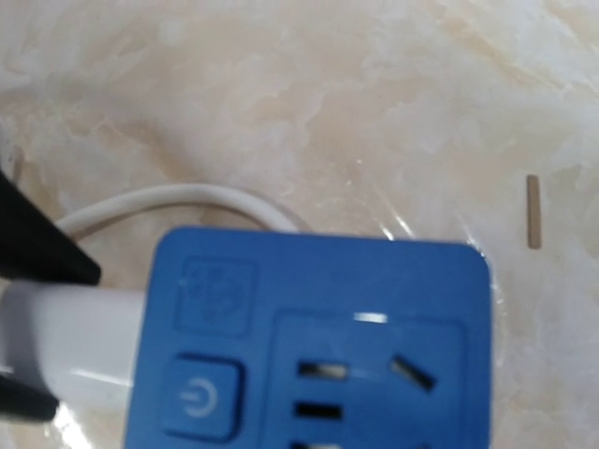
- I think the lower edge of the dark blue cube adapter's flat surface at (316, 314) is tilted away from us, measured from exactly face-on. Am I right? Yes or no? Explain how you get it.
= Normal (right, down, forward): (-0.07, -0.38, -0.92)
Result: No.
